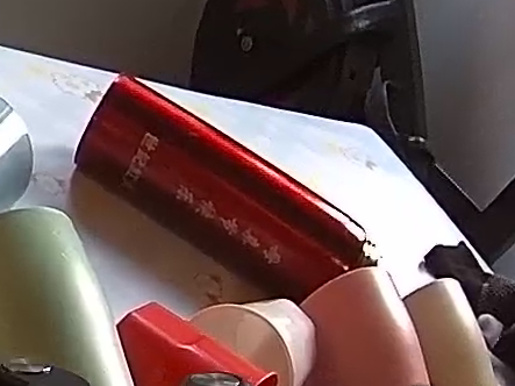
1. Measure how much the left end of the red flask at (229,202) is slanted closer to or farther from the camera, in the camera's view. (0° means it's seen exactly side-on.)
Closer by 1 degree.
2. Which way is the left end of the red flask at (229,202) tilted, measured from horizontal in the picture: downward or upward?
Up.
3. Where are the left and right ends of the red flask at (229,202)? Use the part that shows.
(90,120) and (363,289)
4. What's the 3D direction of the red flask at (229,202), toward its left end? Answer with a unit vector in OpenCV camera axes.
x=-0.87, y=-0.49, z=-0.05
